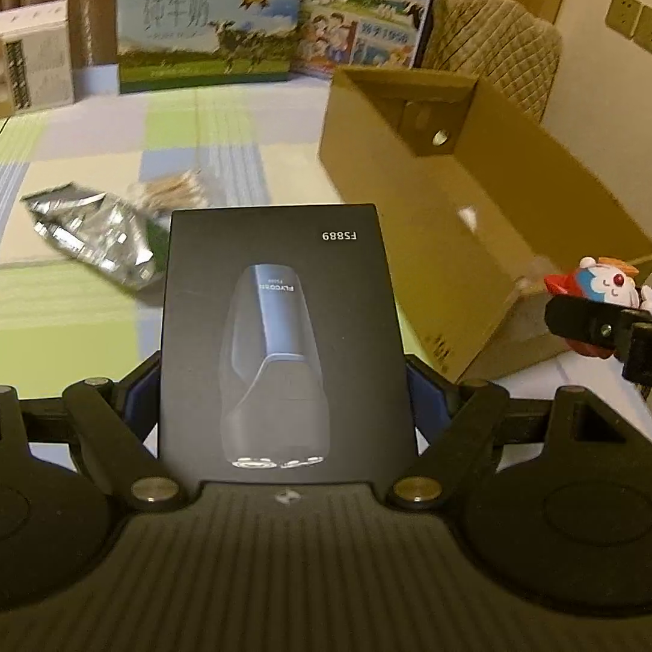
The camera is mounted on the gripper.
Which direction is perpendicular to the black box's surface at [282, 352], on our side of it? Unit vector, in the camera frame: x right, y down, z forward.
(0.11, -0.38, -0.92)
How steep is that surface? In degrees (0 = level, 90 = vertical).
14°
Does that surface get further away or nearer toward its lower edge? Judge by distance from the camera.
nearer
